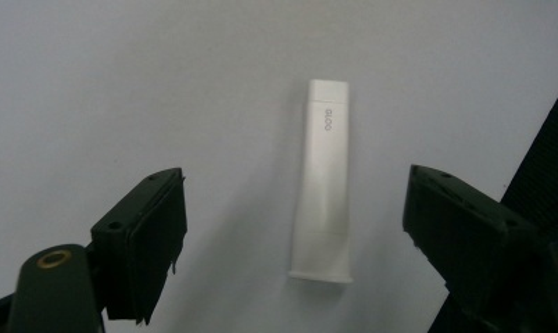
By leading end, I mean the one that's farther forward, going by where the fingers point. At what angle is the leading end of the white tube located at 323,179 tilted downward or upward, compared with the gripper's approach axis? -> 55° upward
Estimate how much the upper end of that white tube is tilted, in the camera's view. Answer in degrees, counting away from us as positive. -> 17
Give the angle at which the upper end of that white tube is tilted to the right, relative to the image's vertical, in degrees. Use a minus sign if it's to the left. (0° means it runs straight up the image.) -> 3
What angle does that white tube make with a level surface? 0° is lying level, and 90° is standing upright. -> 2°
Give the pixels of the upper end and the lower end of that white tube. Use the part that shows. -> 329,81 and 318,280
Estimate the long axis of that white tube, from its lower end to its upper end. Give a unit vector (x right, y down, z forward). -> (0.10, -0.95, 0.30)
